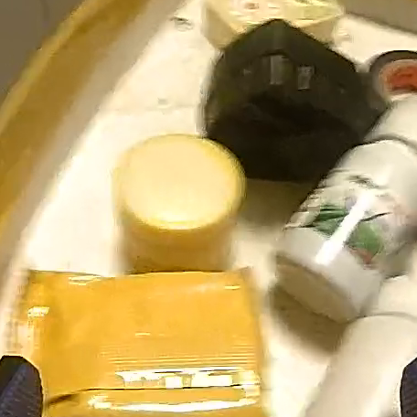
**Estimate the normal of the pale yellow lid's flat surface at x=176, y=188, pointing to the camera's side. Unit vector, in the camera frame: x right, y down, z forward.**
[0.01, -0.58, -0.81]

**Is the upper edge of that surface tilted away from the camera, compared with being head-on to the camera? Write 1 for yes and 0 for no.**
1

